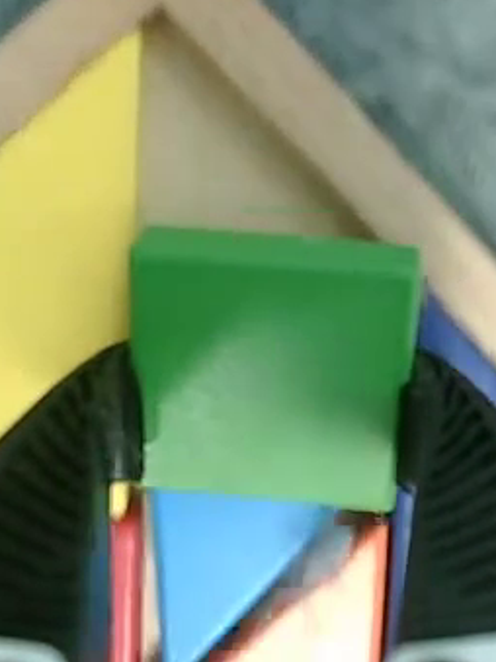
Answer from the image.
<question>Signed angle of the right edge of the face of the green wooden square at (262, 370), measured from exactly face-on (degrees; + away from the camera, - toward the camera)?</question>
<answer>-8</answer>
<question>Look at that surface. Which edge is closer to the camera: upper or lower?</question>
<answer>upper</answer>
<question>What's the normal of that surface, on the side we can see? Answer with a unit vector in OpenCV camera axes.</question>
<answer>(-0.14, 0.43, -0.89)</answer>
